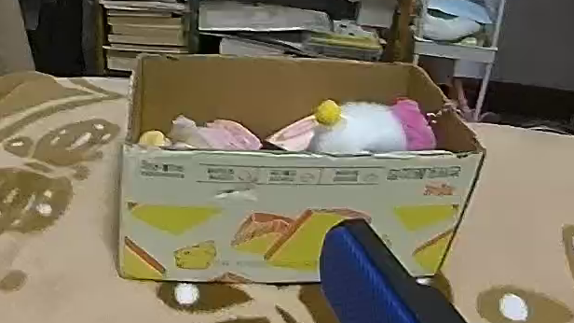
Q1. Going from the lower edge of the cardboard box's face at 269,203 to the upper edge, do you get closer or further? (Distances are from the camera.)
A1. Closer.

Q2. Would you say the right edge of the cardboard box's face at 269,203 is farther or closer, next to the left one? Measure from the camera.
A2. Farther.

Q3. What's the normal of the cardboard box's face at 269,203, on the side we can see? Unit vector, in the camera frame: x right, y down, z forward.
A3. (0.18, 0.58, -0.80)

